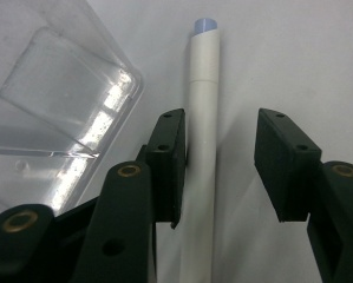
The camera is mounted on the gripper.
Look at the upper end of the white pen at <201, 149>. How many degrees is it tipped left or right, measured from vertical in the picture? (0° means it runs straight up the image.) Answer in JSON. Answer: {"direction": "right", "degrees": 2}
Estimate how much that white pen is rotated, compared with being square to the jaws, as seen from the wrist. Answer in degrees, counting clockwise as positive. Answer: 2
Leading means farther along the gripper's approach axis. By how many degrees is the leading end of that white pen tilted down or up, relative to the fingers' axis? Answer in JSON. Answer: {"direction": "up", "degrees": 69}
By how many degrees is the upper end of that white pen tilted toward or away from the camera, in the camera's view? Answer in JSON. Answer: {"direction": "away", "degrees": 3}
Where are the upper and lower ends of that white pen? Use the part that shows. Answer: <206, 19> and <195, 282>
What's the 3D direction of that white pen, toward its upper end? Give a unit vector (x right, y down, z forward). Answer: [0.05, -1.00, 0.06]
